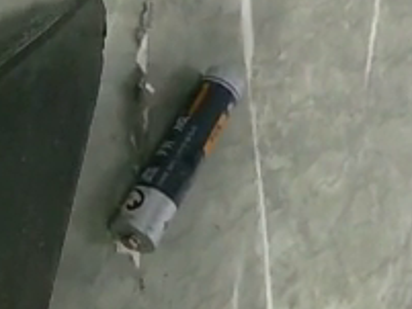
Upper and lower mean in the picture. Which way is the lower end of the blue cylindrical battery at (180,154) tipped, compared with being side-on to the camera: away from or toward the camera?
Toward
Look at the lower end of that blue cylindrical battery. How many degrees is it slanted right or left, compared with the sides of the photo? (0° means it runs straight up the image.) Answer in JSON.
{"direction": "left", "degrees": 30}
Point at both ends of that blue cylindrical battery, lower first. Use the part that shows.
(126,246) and (231,68)
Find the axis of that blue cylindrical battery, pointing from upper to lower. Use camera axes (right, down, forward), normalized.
(-0.43, 0.76, -0.49)
